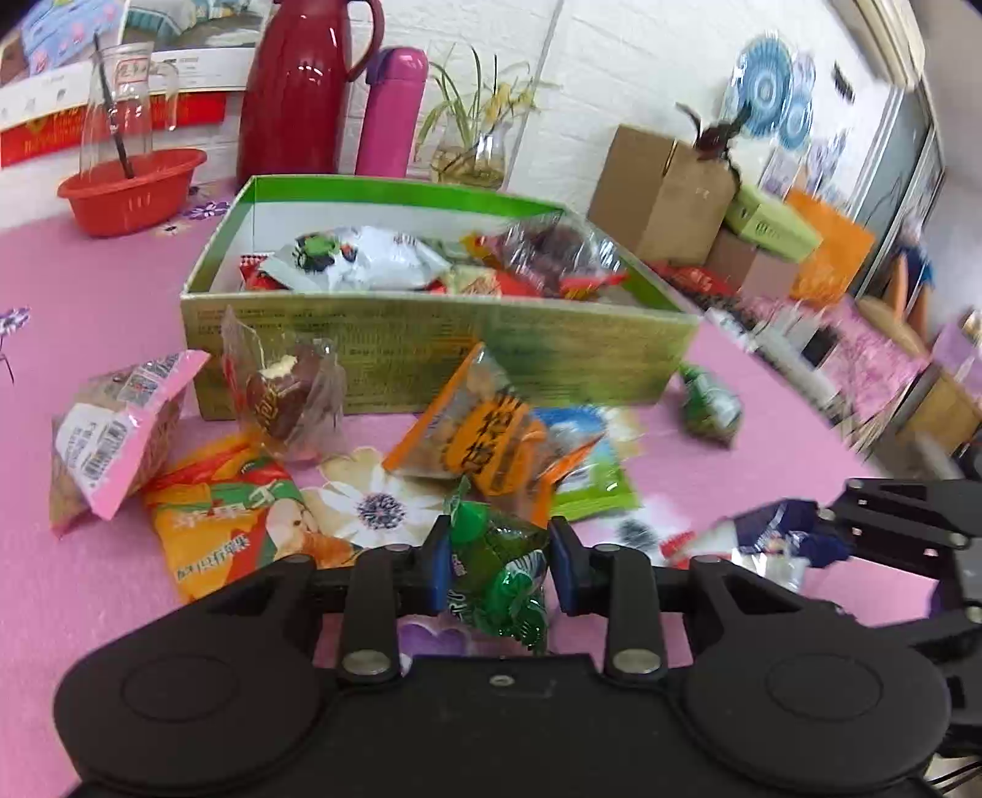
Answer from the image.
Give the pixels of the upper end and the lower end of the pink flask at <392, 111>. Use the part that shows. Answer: <404, 47> and <382, 177>
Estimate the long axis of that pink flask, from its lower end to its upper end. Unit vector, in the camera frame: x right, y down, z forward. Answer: (0.19, -0.76, -0.62)
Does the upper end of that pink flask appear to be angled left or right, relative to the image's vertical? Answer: right
